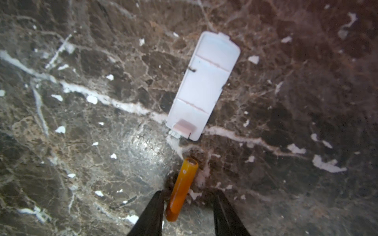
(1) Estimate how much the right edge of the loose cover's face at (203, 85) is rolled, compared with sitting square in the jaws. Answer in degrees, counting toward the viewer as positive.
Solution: 9
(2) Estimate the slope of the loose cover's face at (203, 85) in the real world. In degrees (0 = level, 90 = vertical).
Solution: 2 degrees.
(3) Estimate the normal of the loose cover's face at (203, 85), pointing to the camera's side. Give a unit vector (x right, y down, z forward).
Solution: [-0.13, 0.14, -0.98]
